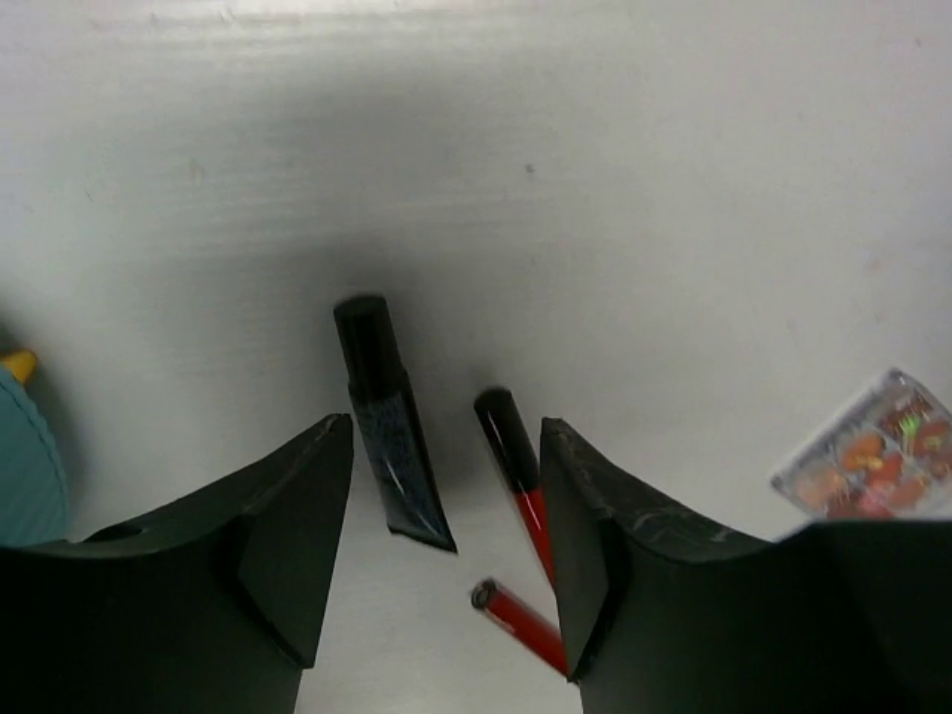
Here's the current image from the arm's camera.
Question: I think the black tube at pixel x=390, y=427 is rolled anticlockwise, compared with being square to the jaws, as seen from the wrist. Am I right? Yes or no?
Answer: yes

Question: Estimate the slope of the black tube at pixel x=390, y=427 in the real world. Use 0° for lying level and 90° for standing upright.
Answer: 2°

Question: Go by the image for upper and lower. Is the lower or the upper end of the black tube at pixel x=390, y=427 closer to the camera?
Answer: the upper end

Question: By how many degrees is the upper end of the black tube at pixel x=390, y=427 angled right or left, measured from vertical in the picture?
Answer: 16° left

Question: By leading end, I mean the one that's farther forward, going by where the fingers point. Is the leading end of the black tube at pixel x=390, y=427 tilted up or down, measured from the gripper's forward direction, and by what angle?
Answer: 67° up

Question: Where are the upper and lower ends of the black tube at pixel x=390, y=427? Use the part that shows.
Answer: x=353, y=297 and x=429, y=561

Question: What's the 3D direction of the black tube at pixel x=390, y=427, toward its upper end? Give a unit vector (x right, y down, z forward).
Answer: [-0.17, -0.87, -0.46]

